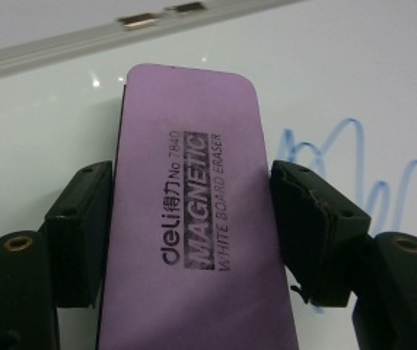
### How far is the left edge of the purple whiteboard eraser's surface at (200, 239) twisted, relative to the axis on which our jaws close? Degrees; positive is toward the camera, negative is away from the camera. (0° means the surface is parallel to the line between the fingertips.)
6

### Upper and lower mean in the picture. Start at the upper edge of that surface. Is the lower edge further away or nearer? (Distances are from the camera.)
Nearer

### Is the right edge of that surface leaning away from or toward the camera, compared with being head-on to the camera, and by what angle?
13° away from the camera

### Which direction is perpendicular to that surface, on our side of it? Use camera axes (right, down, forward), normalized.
[0.24, -0.46, -0.85]

